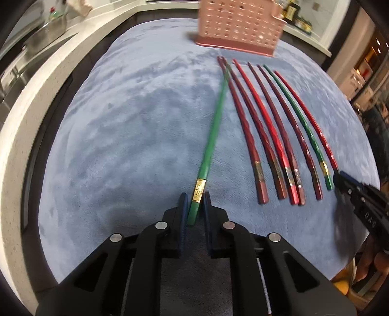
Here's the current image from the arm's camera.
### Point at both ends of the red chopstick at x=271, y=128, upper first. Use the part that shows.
x=233, y=59 and x=295, y=204

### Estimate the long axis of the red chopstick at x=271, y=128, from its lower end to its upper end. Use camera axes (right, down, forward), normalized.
(-0.14, -0.91, 0.39)

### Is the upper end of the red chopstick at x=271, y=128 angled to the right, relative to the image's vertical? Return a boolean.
false

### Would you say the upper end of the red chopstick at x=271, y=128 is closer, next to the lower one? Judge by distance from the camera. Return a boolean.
false

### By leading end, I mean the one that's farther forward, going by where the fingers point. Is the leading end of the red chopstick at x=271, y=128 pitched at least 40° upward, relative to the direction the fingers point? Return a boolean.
true

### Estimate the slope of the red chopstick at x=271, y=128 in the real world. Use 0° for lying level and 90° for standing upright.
0°

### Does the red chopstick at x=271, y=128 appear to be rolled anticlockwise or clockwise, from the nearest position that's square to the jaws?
anticlockwise

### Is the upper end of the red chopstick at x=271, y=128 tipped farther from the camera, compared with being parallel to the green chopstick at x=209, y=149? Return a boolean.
false

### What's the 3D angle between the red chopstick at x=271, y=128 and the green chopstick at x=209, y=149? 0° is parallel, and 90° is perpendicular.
23°

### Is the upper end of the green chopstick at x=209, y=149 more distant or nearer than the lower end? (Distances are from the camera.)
more distant

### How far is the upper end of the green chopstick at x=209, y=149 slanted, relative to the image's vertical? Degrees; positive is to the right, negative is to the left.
14

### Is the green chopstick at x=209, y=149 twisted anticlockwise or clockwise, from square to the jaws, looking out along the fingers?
clockwise

